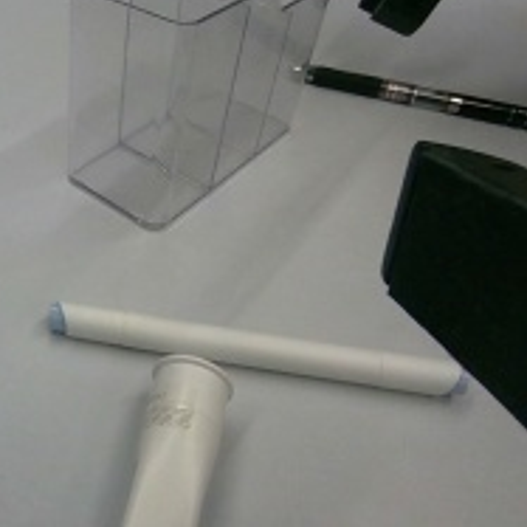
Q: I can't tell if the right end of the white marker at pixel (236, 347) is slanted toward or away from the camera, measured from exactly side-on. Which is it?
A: away from the camera
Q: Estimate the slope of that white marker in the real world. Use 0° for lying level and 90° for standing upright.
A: 0 degrees
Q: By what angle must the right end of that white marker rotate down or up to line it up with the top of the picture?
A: turn it up by 9 degrees
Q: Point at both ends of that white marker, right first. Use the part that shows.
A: (463, 382) and (48, 319)
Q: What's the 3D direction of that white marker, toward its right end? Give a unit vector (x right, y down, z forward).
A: (0.97, 0.12, 0.19)
